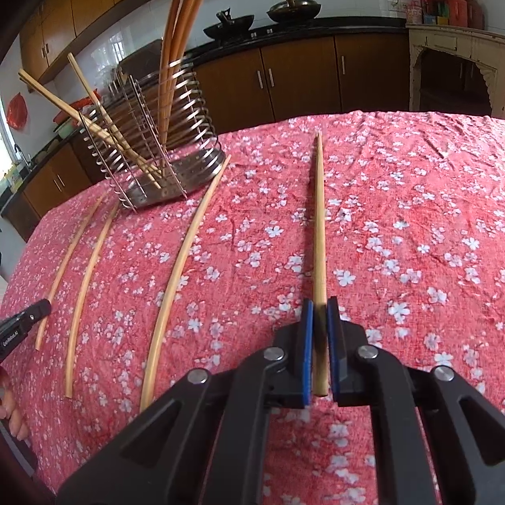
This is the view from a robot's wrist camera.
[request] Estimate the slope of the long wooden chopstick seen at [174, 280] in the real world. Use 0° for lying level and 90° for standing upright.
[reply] 1°.
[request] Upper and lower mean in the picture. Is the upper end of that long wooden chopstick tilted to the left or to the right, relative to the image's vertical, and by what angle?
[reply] To the right by 18°.
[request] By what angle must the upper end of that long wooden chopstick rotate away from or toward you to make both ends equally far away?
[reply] Turn it toward me by 34°.
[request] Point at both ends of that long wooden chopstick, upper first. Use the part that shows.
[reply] [229, 154] and [145, 413]
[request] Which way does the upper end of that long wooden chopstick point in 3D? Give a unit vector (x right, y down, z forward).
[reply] x=0.17, y=-0.79, z=0.59
